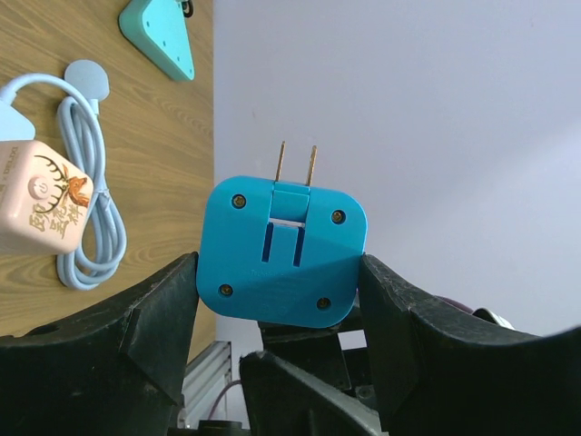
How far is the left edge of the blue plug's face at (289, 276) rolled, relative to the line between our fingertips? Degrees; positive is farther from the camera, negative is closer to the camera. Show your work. Normal (right, down, forward): [0.07, 0.08, -0.99]
Line between the fingertips: [1.00, -0.01, -0.01]
Result: -4
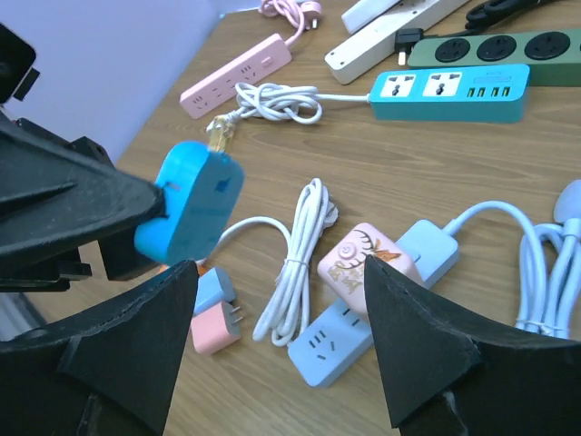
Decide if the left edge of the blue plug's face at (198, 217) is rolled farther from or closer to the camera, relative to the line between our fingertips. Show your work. Normal (right, down, forward): [0.87, 0.41, -0.27]
Line between the fingertips: [1.00, -0.01, -0.01]
Result: Closer
